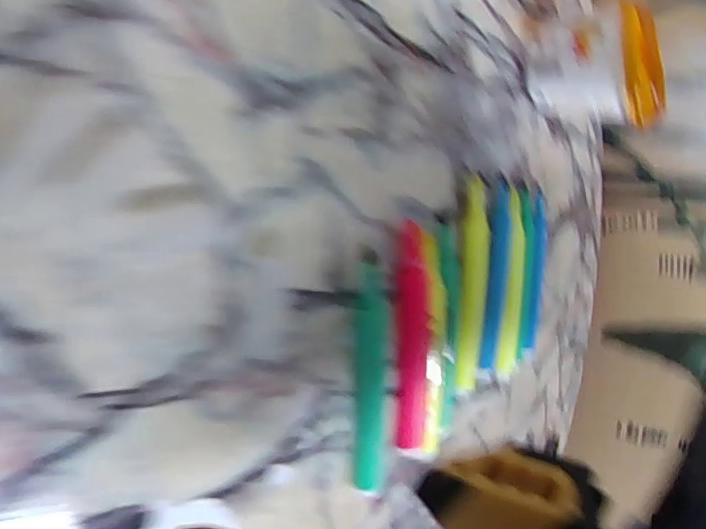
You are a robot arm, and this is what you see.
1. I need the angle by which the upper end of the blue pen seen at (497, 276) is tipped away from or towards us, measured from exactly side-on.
0 degrees
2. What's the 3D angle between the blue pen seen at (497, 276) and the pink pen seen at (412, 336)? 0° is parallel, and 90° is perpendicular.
19 degrees
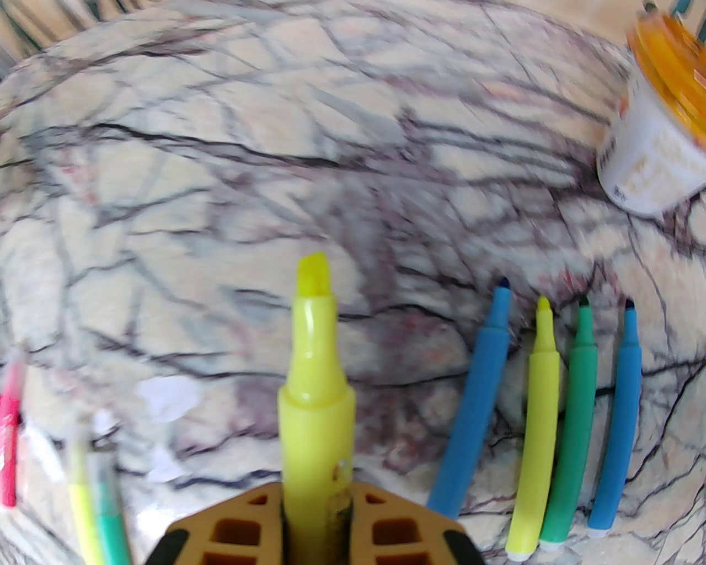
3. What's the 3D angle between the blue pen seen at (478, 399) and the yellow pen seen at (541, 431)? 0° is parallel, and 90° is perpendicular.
13 degrees
